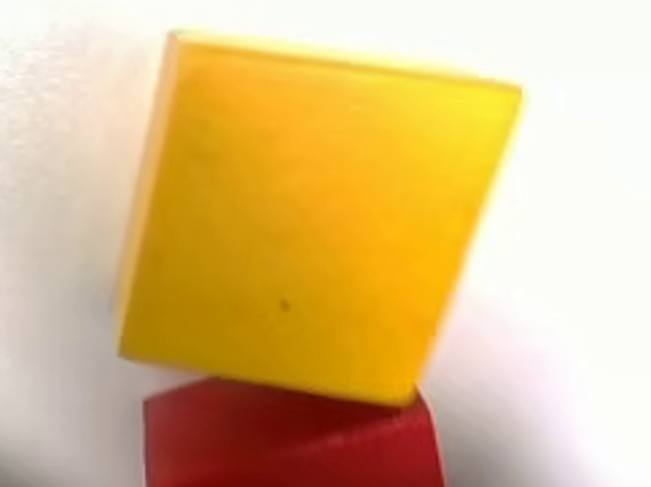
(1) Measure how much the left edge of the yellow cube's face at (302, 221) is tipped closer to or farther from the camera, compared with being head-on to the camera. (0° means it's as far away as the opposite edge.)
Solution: closer to the camera by 6°
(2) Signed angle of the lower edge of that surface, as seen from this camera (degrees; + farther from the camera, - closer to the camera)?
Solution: 15
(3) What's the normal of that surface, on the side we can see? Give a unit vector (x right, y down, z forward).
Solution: x=0.12, y=0.28, z=-0.95
